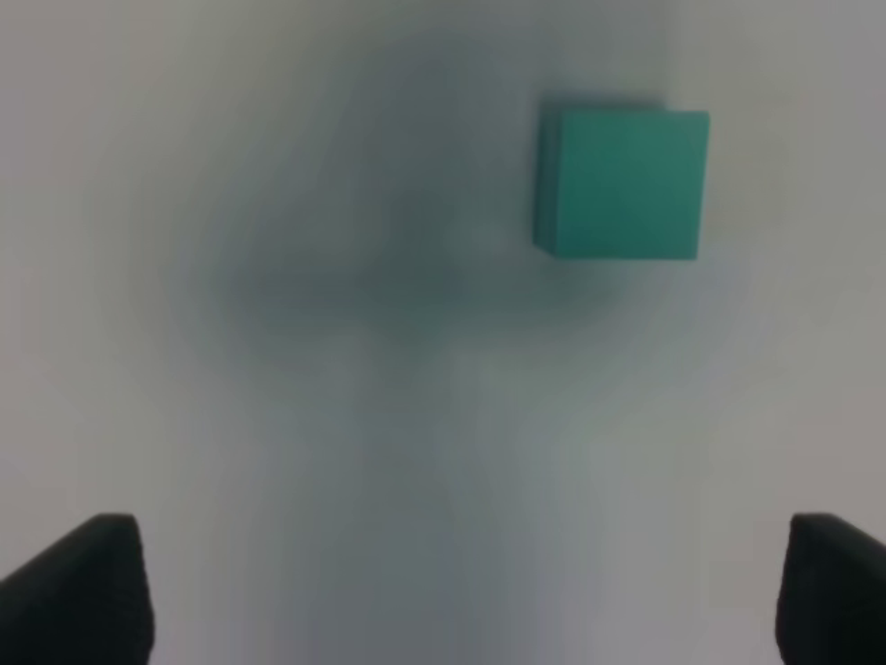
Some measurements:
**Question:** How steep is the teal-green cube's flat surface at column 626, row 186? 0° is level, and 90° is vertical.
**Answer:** 10 degrees.

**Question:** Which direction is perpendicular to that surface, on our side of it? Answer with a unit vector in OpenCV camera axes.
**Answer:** (-0.01, 0.01, -1.00)

